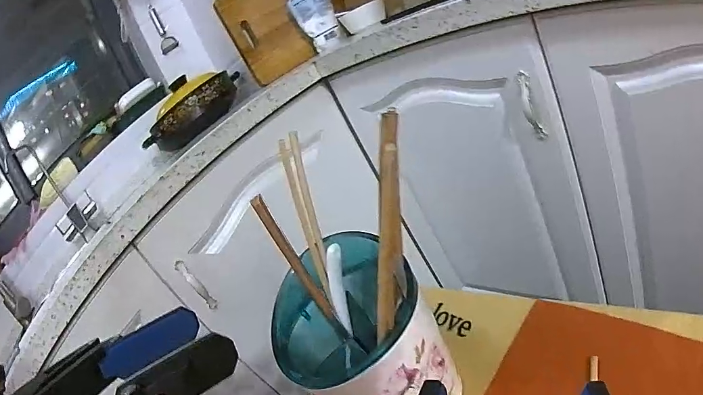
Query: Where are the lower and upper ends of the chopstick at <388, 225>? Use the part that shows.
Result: <389, 341> and <393, 109>
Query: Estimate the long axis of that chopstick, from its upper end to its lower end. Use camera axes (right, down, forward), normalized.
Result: [0.02, 0.95, 0.32]
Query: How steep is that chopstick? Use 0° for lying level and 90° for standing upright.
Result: 60 degrees
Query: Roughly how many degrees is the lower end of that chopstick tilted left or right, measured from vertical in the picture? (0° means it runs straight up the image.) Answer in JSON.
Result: {"direction": "left", "degrees": 1}
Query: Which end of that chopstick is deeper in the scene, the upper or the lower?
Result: the lower end
